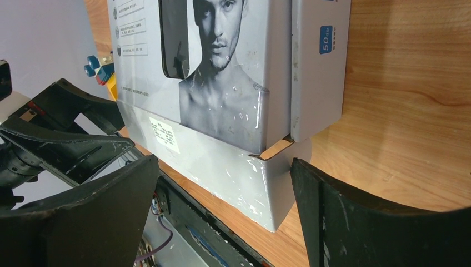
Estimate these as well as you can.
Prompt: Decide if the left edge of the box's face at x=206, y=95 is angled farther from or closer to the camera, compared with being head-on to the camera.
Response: farther

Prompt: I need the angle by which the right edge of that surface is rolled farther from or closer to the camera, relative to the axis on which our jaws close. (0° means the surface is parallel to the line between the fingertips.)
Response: closer by 47°

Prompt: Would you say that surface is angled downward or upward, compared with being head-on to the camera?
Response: down

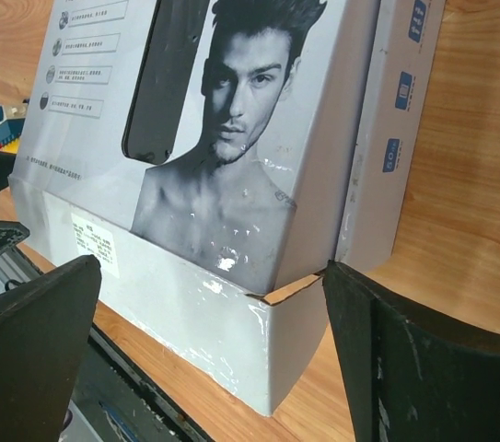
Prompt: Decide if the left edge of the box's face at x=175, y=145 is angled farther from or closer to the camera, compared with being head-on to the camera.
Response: farther

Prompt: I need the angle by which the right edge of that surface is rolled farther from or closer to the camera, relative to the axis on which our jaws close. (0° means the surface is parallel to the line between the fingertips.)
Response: closer by 39°

